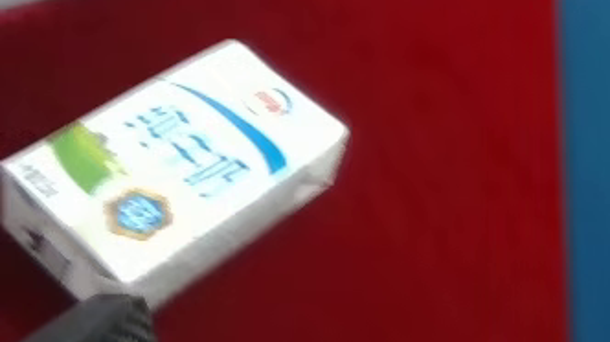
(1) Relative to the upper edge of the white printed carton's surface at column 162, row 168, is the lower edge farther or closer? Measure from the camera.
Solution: closer
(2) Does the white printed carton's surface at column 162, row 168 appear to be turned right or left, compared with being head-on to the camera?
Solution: right
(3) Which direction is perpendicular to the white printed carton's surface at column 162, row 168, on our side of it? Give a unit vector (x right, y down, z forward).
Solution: [0.23, -0.58, -0.78]
